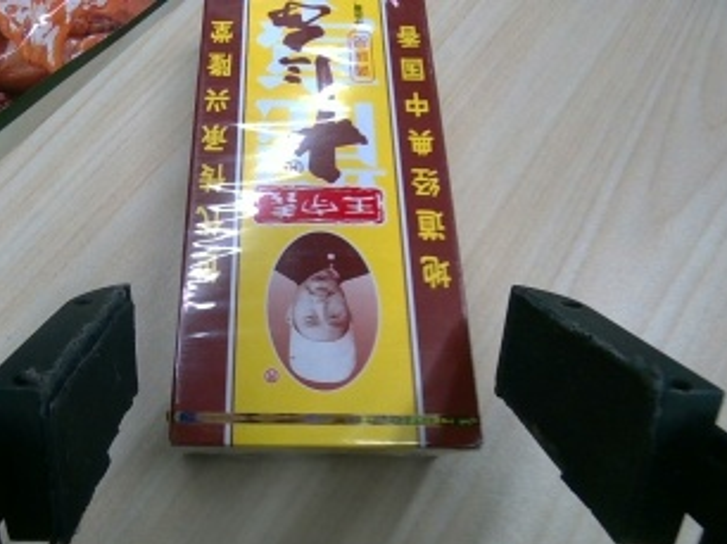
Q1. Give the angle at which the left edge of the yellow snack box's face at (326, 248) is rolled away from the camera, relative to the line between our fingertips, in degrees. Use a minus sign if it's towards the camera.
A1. 1

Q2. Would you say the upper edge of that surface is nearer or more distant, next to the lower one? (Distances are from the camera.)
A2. More distant.

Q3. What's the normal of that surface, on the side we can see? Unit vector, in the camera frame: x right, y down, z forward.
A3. [0.15, -0.40, -0.90]

